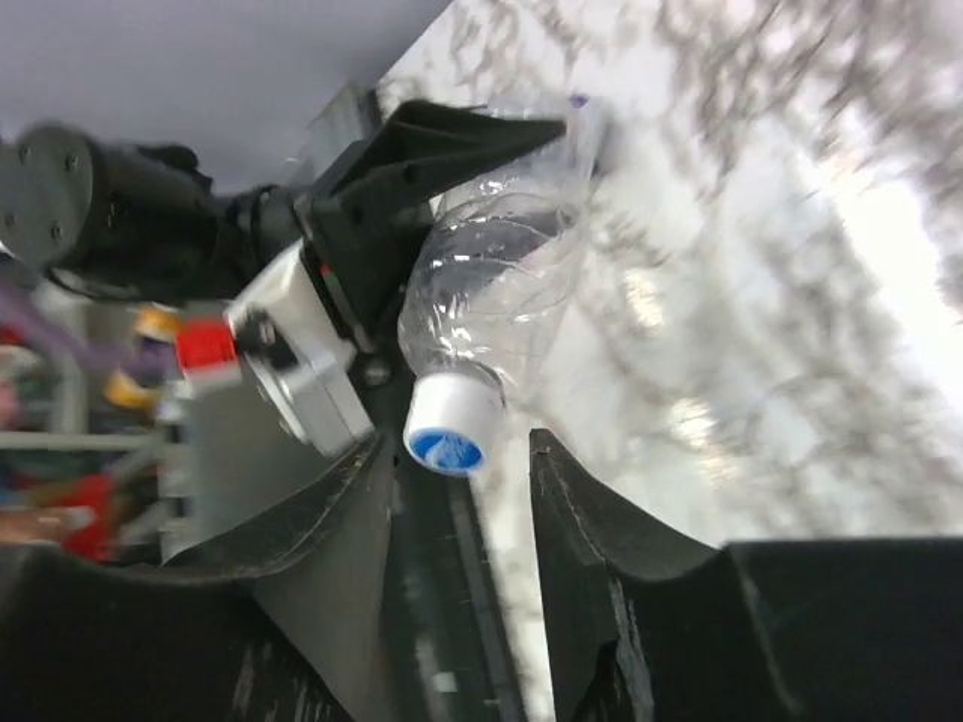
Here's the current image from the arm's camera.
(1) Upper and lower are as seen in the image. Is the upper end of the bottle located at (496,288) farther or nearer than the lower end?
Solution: Farther.
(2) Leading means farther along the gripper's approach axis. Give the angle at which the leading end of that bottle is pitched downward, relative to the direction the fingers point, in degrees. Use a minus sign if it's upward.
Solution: -3
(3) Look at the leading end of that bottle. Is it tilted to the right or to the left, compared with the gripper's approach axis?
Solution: Right.
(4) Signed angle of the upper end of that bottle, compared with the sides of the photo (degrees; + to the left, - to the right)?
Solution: -23
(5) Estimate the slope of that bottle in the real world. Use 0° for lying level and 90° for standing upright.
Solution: 32 deg.
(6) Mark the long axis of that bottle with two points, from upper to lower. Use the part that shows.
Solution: (577,96) and (422,466)
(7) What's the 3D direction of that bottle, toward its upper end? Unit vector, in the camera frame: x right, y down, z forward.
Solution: [0.30, -0.76, 0.58]
